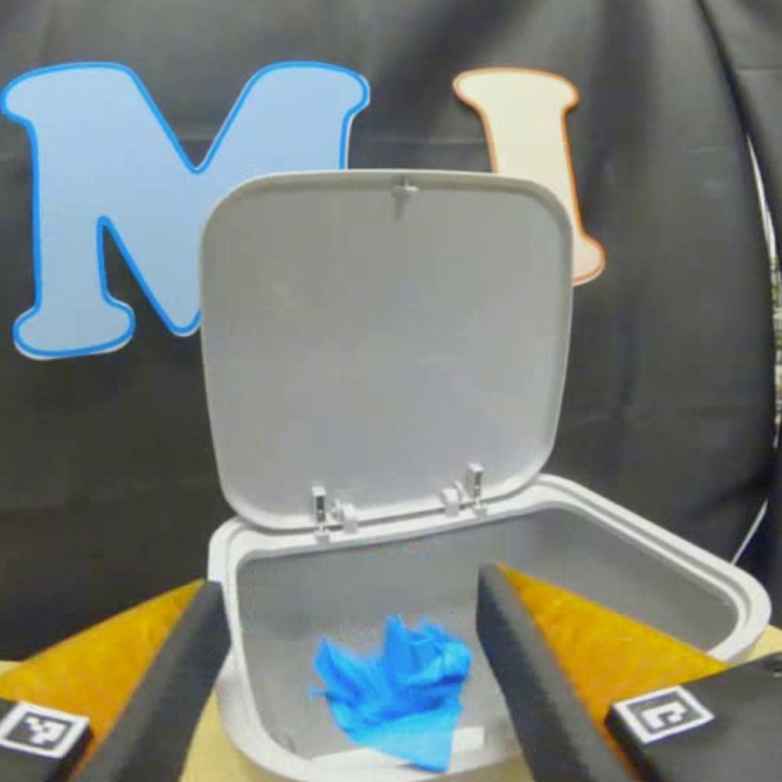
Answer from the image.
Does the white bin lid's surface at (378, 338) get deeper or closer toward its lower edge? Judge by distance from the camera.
Deeper.
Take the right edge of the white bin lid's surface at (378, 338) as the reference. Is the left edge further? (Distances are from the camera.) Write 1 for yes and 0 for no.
0
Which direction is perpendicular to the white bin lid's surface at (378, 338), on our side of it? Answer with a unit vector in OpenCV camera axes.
[0.28, 0.34, -0.90]
